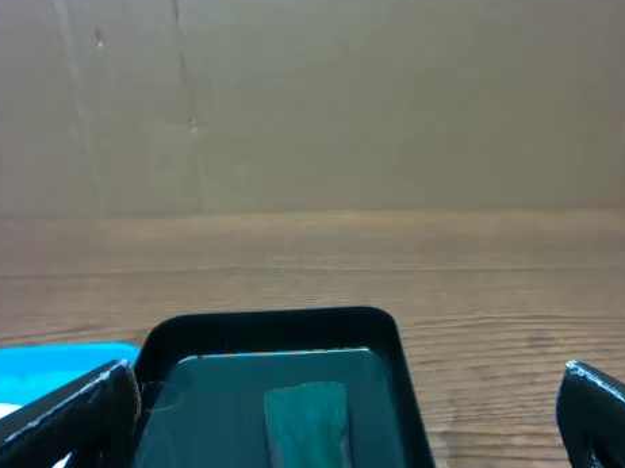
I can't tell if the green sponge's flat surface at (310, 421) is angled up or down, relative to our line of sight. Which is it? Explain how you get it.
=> Normal (right, down, forward): (-0.02, -0.89, -0.46)
Result: up
